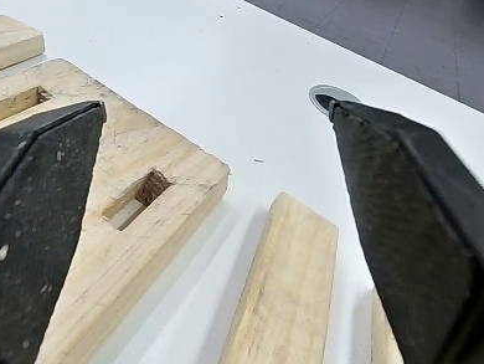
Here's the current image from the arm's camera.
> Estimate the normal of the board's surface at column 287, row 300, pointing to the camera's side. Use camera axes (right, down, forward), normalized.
(0.26, -0.64, -0.72)
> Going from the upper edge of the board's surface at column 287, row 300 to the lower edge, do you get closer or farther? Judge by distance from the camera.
Closer
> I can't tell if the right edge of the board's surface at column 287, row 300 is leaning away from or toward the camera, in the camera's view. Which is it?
Away
